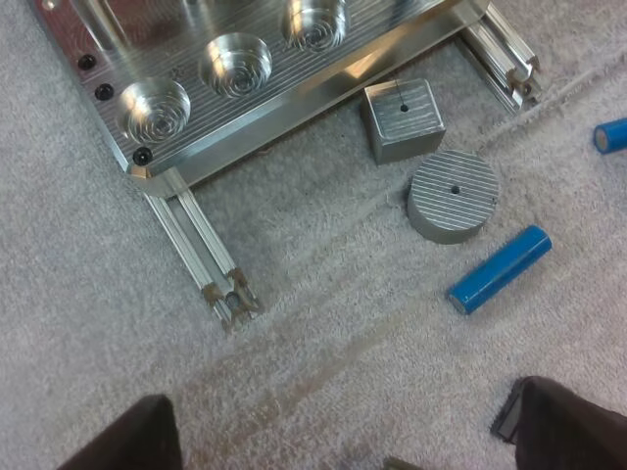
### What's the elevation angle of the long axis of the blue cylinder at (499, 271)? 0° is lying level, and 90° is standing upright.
1°

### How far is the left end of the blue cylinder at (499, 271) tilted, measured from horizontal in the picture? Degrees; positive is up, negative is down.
-38

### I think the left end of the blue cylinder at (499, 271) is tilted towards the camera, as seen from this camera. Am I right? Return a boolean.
True

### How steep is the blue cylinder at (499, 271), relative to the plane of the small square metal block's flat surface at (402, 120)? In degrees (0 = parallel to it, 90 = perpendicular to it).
0°

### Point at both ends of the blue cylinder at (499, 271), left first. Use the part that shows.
(454, 306) and (546, 234)

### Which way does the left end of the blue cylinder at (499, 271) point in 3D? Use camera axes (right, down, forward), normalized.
[-0.80, 0.59, -0.14]

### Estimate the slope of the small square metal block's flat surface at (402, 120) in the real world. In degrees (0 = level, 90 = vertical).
1°

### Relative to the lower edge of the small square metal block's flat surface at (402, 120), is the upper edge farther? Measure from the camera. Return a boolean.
True

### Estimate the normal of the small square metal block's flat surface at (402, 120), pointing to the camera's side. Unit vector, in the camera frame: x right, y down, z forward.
[-0.05, -0.29, -0.96]

